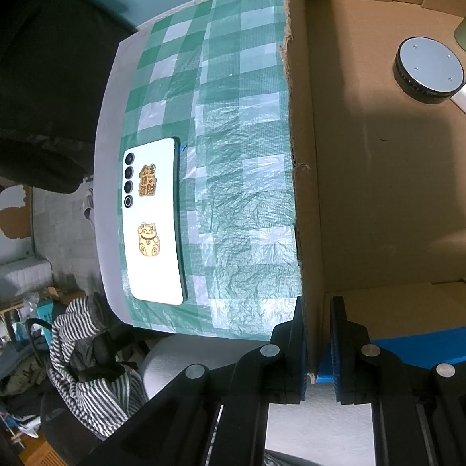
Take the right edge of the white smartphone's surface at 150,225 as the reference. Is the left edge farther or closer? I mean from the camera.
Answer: farther
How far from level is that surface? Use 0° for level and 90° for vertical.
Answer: 1 degree
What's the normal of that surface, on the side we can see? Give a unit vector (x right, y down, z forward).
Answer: [-0.36, 0.10, -0.93]
